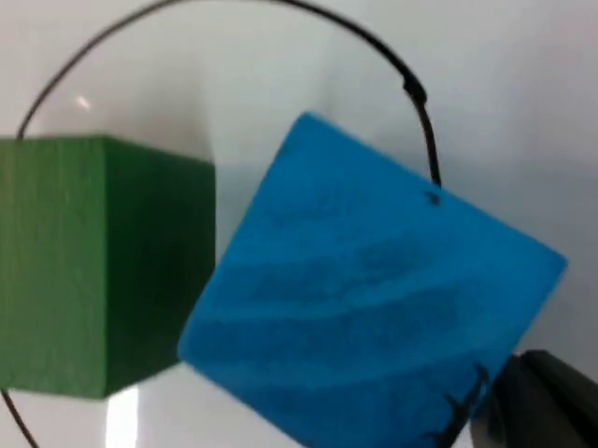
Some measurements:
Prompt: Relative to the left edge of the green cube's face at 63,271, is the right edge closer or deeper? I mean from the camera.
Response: Closer.

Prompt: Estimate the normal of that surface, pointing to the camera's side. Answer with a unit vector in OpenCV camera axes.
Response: [-0.25, -0.04, -0.97]

